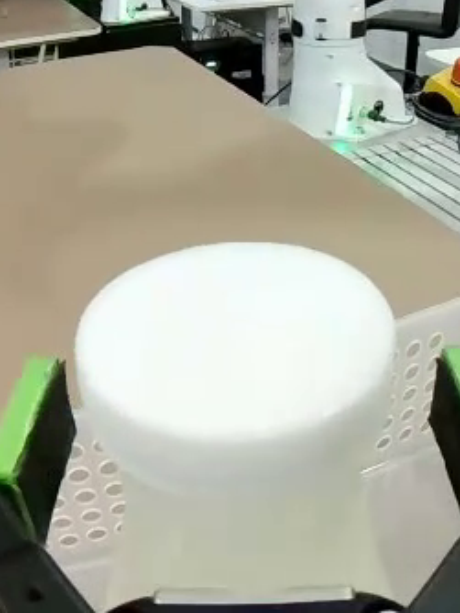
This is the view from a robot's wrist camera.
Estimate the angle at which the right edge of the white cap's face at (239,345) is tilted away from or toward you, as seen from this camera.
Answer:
6° toward.
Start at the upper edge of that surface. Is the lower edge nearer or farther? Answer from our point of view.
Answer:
Nearer.
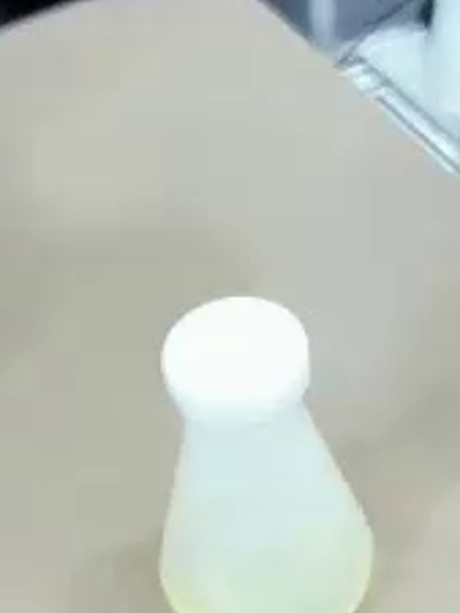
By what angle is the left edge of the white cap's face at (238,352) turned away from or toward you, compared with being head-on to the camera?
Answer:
8° away.
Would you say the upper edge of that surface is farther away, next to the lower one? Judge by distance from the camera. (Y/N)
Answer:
Y
